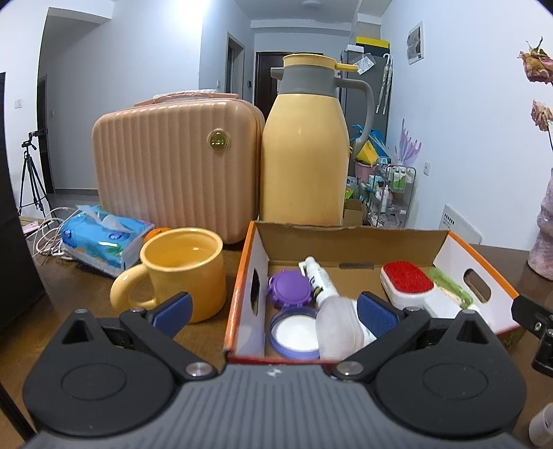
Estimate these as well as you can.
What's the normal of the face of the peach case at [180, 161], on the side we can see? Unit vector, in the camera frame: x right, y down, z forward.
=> [-0.10, 0.40, -0.91]
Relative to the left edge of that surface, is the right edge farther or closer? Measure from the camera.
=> closer
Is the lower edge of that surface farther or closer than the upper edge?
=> farther
